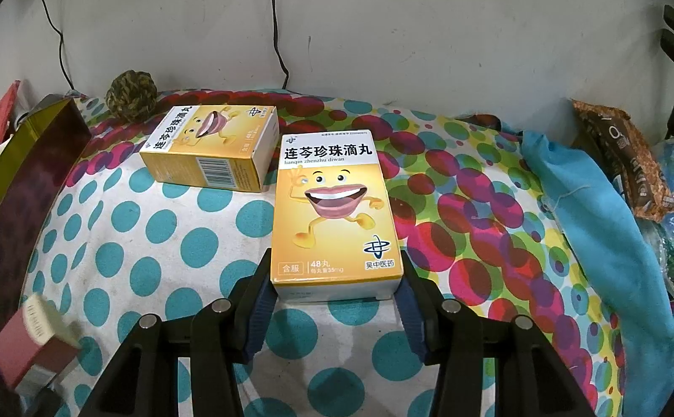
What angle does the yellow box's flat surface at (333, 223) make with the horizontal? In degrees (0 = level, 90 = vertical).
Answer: 2 degrees.
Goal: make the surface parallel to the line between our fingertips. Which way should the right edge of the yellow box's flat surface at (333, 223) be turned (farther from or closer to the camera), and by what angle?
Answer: Turn it 1 degree closer to the camera.
